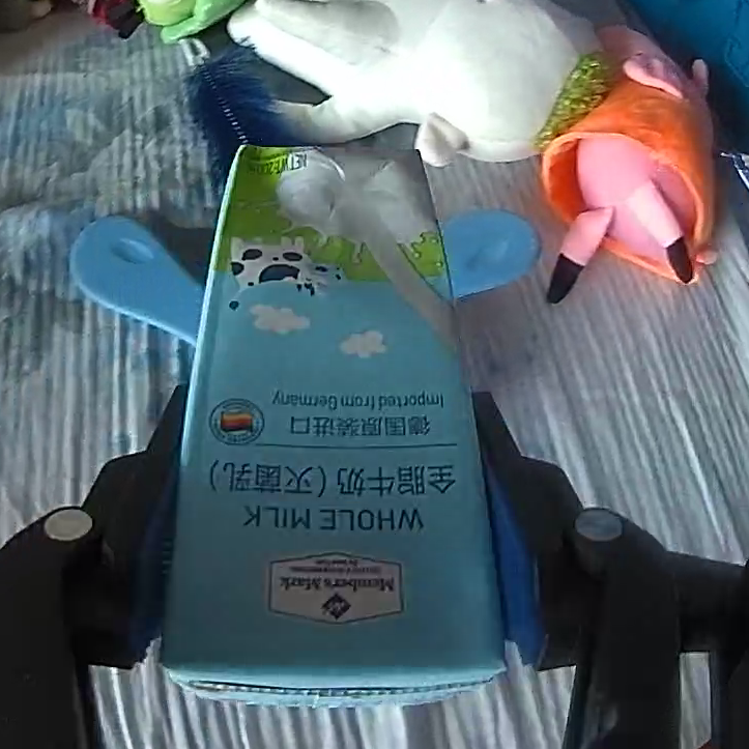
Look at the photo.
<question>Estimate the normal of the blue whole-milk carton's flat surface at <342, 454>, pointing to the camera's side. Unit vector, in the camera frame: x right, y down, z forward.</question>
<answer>x=0.07, y=-0.55, z=-0.83</answer>
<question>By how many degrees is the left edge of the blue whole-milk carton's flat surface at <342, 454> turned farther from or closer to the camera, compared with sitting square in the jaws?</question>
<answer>0°</answer>
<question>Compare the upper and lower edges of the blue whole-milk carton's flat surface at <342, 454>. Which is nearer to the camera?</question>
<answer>the lower edge</answer>
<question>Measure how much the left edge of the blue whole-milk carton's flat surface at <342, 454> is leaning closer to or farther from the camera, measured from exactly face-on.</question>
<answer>closer to the camera by 2°</answer>
